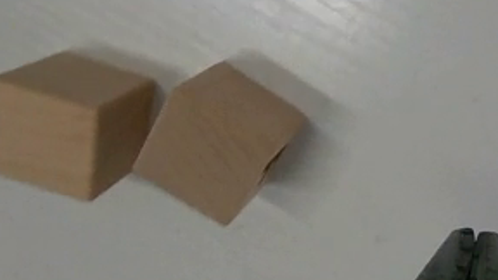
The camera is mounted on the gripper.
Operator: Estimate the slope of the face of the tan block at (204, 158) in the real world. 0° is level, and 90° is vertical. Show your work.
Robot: Normal (right, down, forward): [-0.37, 0.32, -0.87]
Up: [-0.38, 0.35, -0.86]
Result: 2 degrees
